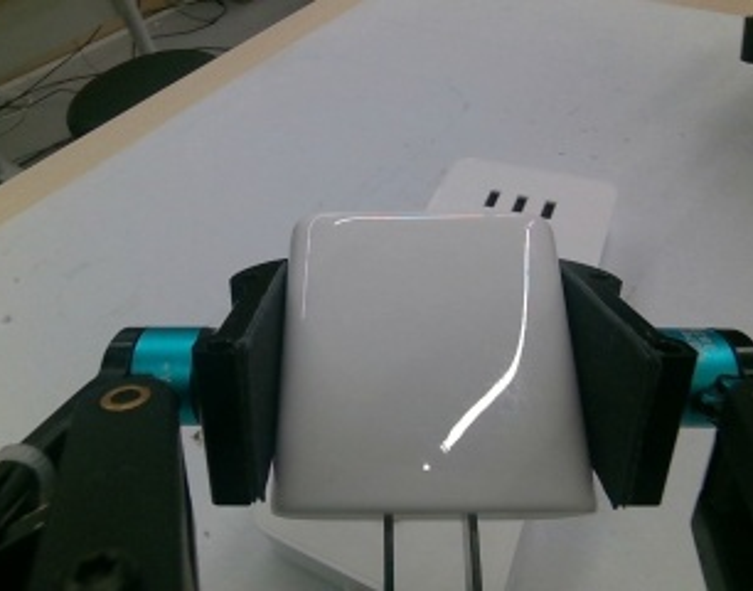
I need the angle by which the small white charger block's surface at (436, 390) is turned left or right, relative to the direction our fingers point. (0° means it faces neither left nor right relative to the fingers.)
4° left.
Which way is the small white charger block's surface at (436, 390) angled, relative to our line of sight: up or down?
Up.
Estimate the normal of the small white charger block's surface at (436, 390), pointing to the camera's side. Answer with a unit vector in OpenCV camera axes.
(-0.05, -0.33, -0.94)
